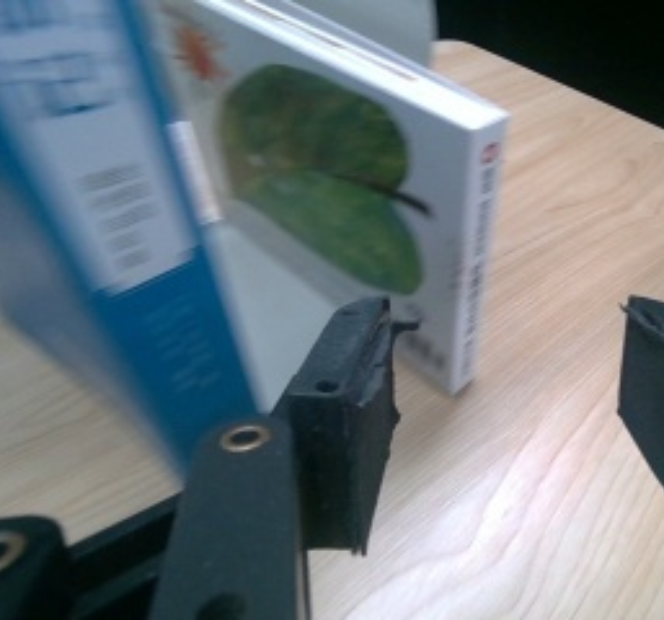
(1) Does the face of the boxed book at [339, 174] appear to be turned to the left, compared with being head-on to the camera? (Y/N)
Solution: Y
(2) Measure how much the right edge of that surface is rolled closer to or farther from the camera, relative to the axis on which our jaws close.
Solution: Closer by 41 deg
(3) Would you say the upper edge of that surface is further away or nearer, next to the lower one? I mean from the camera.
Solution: Nearer
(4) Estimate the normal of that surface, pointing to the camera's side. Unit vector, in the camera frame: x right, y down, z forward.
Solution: [-0.75, 0.52, -0.41]
